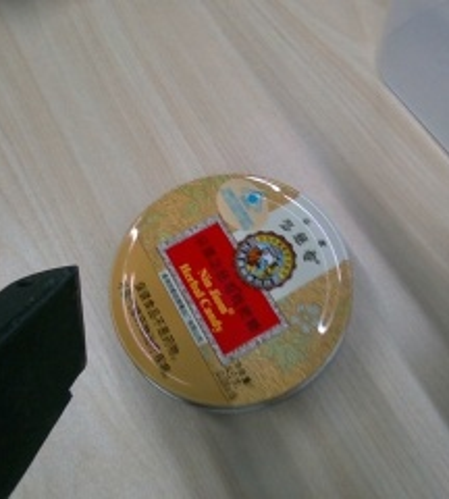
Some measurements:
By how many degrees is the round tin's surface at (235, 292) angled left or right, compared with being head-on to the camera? left by 3°
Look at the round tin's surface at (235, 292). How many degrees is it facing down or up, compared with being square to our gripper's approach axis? up by 41°
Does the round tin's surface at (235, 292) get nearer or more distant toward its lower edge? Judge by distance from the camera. nearer
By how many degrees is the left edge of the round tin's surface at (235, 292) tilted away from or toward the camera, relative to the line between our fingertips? away from the camera by 1°
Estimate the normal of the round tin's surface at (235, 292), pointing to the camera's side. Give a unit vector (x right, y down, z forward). [-0.07, -0.39, -0.92]
